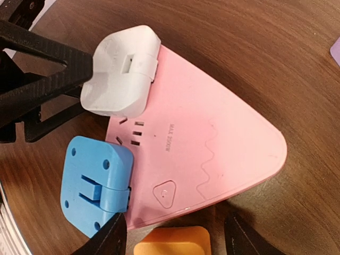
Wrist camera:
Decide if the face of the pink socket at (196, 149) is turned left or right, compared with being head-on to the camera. Left.
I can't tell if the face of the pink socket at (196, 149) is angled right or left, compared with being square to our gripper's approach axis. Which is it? Left.
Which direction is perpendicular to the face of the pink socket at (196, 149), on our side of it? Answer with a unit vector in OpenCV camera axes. x=-0.45, y=-0.22, z=-0.87
